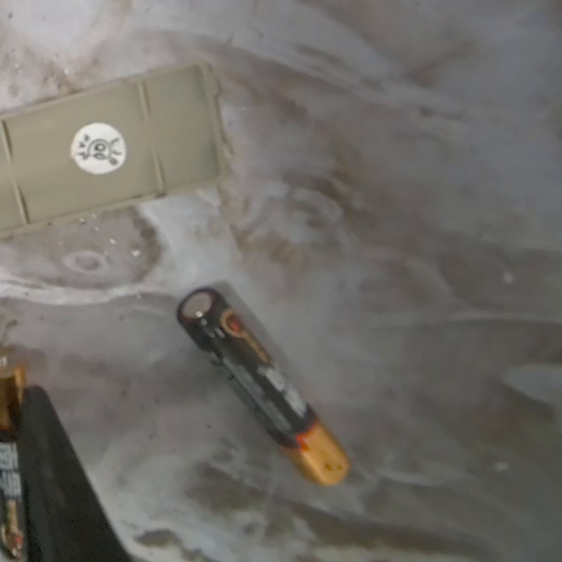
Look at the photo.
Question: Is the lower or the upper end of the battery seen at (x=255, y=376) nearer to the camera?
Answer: Upper

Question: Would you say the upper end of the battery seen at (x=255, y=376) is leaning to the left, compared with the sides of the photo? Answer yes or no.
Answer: Yes

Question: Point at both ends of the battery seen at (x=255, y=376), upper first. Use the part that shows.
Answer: (x=190, y=293) and (x=338, y=482)

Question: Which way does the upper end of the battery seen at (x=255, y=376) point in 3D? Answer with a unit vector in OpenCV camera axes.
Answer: [-0.47, -0.69, -0.55]

